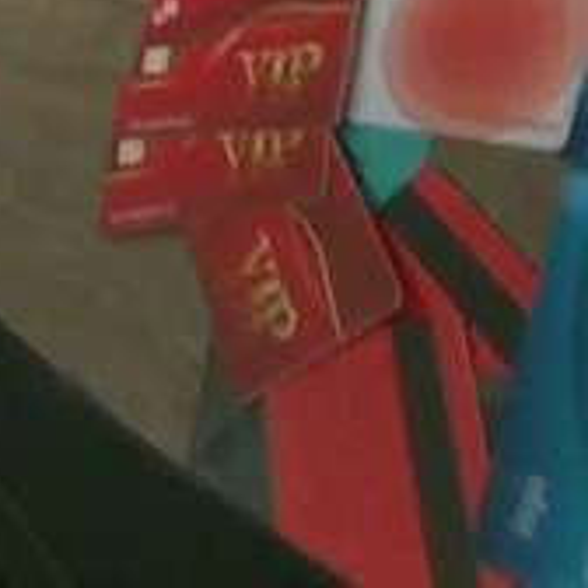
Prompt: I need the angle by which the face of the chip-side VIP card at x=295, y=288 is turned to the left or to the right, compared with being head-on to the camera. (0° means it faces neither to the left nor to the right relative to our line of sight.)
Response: 46 deg left

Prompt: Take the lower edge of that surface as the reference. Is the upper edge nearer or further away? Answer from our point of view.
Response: further away

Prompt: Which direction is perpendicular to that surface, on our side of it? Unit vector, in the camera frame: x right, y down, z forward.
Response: (-0.69, -0.31, -0.66)

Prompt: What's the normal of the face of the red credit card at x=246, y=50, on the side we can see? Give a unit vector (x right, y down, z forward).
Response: (-0.69, -0.32, -0.65)

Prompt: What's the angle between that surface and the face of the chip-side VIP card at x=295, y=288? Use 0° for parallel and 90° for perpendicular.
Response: 1 deg

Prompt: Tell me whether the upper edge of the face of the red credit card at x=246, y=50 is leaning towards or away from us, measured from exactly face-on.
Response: away

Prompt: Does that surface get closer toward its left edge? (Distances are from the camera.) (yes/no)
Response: no

